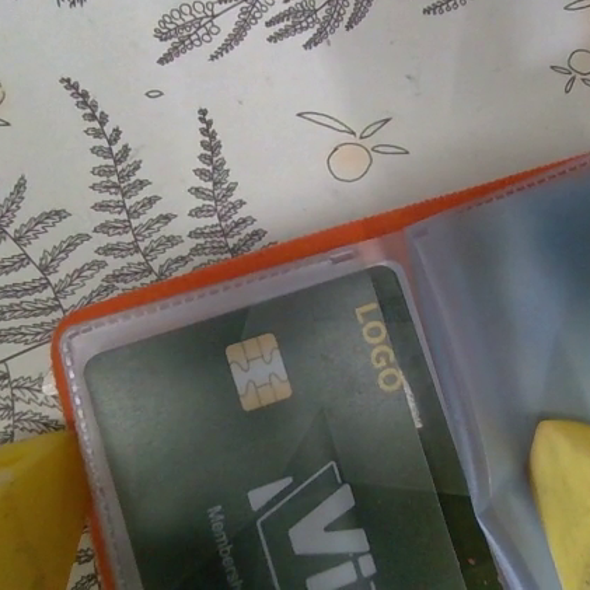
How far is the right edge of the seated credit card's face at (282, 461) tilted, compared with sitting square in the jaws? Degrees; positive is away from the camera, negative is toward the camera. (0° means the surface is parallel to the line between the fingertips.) 3
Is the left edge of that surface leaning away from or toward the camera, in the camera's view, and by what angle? 1 degree toward.
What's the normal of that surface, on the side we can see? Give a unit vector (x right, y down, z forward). [0.04, -0.04, -1.00]
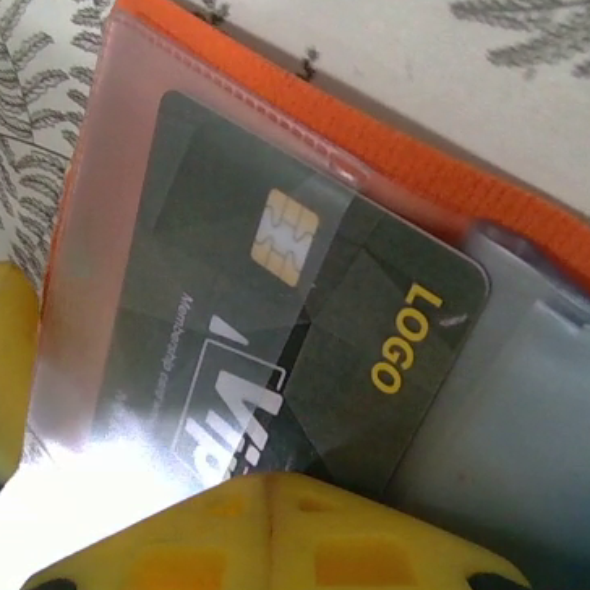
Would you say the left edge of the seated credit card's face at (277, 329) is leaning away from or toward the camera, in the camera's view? Away.
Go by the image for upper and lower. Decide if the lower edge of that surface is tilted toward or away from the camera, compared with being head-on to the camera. Away.
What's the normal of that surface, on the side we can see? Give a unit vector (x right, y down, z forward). [-0.59, 0.24, -0.77]
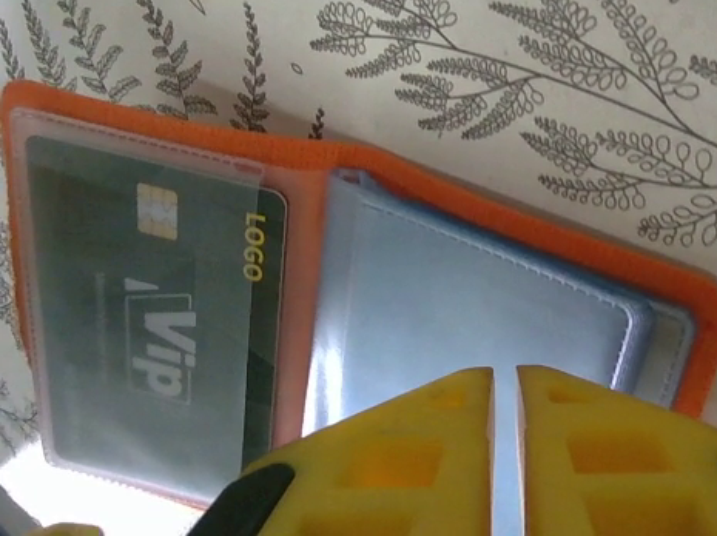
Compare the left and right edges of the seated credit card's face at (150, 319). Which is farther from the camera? Left.
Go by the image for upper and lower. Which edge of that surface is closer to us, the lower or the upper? Upper.
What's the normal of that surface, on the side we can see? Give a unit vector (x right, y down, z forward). [-0.39, 0.44, -0.81]
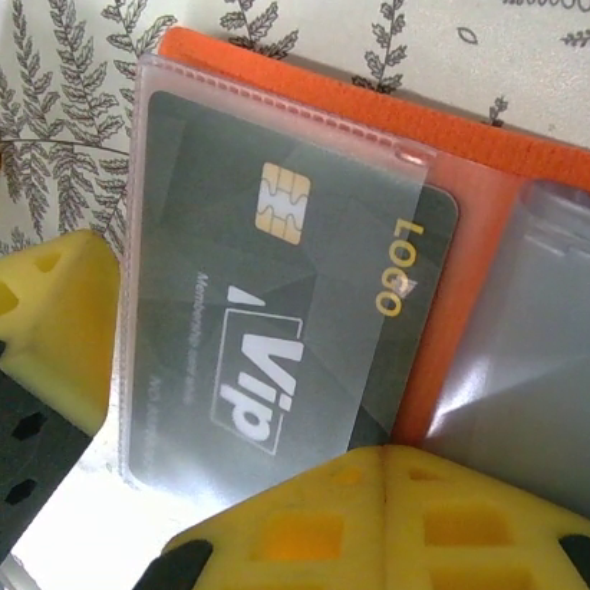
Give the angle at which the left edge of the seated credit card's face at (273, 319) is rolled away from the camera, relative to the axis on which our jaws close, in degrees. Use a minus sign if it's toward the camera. 24
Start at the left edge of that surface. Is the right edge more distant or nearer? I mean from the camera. Nearer.
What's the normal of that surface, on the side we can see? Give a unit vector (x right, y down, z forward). [-0.52, 0.33, -0.78]
